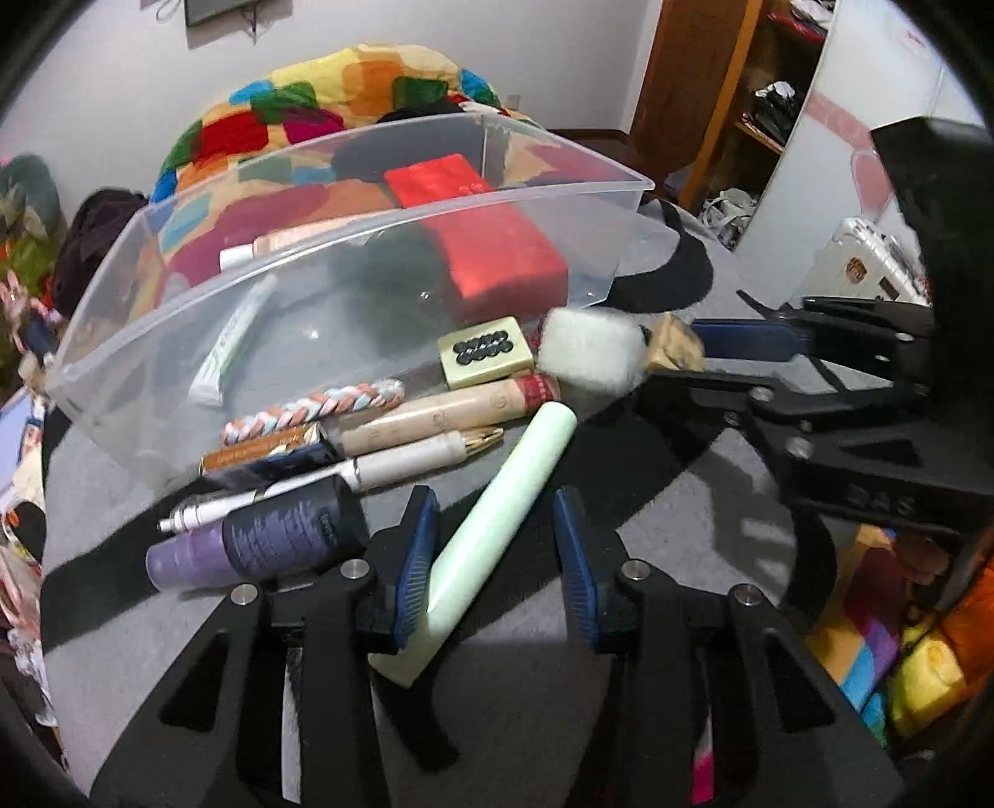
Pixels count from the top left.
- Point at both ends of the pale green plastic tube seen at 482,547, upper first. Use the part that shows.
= 563,404 and 395,683
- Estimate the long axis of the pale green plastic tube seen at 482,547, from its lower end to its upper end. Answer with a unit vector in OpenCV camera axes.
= [0.48, -0.69, 0.54]
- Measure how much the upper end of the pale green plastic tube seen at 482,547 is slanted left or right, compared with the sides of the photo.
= right by 31 degrees
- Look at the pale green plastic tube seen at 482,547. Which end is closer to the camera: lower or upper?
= the lower end
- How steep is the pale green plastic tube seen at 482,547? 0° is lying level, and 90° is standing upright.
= 0 degrees
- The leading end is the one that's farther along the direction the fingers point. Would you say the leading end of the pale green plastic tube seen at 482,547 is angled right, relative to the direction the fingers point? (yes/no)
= yes
